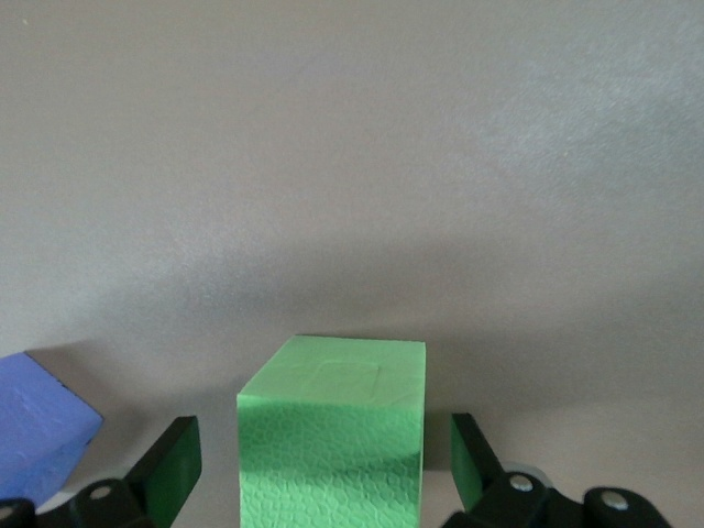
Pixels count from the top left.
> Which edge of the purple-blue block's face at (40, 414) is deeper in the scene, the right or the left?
the right edge
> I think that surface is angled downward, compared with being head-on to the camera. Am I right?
no
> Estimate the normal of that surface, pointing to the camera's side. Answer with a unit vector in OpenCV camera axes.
[0.57, -0.78, -0.25]
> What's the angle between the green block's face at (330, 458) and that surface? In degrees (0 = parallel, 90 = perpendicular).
87°
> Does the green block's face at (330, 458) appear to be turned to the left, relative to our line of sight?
yes
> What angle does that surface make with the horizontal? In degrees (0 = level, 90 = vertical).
2°
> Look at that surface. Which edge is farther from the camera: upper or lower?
the lower edge
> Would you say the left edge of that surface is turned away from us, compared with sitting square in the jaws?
yes
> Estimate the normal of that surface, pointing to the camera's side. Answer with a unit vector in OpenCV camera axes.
[-0.20, 0.09, -0.97]
